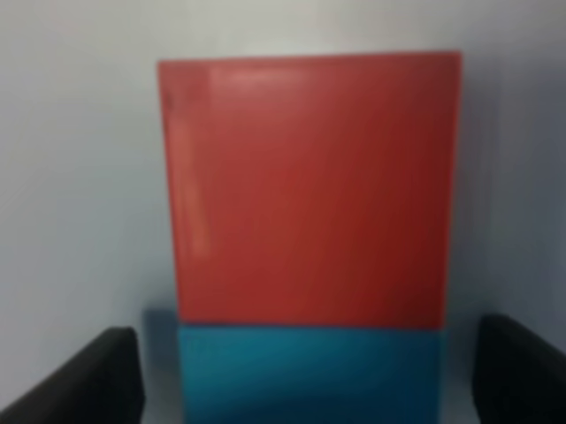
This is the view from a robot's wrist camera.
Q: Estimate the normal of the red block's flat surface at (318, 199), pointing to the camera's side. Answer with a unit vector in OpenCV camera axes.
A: (-0.08, 0.29, -0.95)
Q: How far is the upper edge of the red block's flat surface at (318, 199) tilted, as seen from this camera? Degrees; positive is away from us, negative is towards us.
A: -15
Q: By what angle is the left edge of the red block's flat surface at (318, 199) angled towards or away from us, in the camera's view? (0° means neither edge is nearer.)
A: 1° away
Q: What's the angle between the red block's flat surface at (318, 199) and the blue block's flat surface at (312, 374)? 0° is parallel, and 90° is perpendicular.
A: 1°
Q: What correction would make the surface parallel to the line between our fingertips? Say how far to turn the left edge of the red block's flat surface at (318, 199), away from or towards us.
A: turn it 5° towards us
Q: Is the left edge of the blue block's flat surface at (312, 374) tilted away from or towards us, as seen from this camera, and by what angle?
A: 2° away
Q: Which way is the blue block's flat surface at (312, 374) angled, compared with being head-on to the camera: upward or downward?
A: down
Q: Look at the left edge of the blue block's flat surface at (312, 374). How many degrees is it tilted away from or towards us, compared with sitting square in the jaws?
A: 5° away
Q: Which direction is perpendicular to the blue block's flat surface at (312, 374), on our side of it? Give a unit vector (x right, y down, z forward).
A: (-0.08, 0.27, -0.96)
